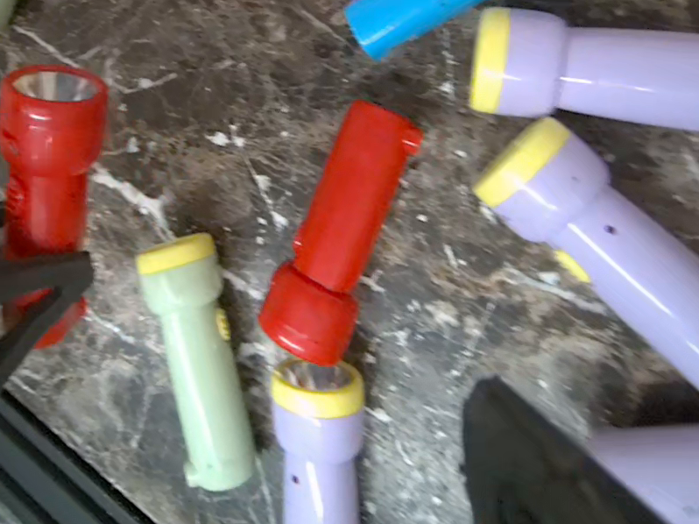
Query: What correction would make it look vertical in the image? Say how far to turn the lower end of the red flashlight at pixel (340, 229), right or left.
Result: Turn it right by 21°
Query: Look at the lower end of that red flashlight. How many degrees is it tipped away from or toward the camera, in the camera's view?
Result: Away by 7°
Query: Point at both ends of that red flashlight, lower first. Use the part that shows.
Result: (293, 354) and (386, 109)
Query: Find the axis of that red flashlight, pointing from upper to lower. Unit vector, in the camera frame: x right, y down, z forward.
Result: [-0.40, 0.91, 0.15]
